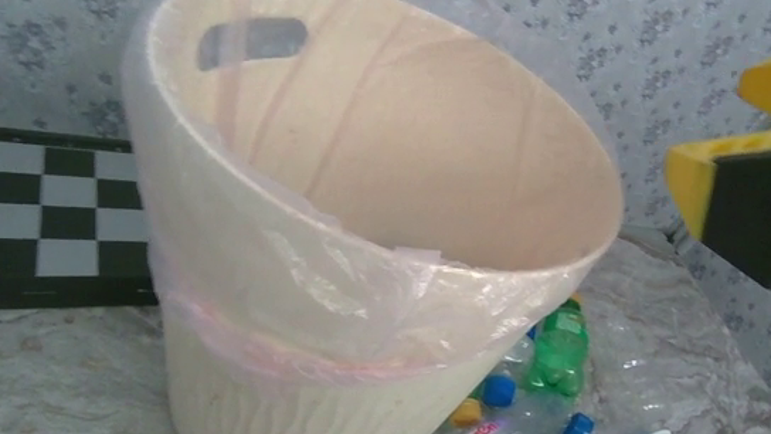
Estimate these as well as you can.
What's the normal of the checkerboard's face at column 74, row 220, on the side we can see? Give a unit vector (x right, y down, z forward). x=0.30, y=-0.72, z=-0.62
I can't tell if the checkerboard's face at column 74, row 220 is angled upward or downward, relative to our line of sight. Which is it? upward
